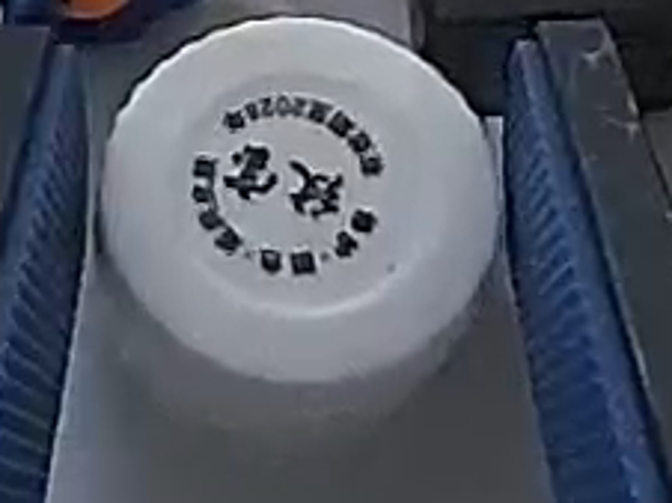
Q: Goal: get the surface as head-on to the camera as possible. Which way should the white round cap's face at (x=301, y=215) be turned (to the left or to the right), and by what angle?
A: turn it to the left by 3 degrees
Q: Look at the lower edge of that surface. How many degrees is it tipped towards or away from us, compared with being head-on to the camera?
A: towards us by 19 degrees
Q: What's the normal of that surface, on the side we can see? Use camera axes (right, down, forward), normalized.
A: [0.06, -0.30, -0.95]
